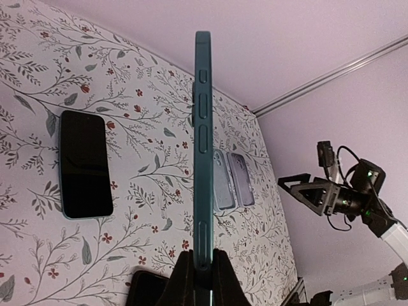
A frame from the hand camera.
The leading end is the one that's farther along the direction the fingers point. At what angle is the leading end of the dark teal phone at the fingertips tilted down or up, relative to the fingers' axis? 54 degrees up.
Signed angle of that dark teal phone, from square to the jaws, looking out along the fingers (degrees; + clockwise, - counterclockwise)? 0
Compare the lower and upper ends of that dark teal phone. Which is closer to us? Lower.
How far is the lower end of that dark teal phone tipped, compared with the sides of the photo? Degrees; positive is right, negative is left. 0
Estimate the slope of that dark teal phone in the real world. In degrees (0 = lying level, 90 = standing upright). 15 degrees.
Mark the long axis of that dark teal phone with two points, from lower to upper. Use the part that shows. (203,305) and (203,31)
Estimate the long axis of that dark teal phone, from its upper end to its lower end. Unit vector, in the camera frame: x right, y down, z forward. x=0.00, y=0.98, z=-0.17
